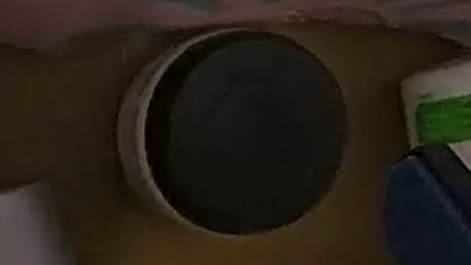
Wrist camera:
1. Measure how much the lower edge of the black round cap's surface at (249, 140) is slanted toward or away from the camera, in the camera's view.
Toward the camera by 1 degree.
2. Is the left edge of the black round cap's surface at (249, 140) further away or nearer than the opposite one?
Nearer.
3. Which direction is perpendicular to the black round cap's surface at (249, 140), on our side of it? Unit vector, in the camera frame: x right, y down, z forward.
[0.46, -0.02, -0.89]
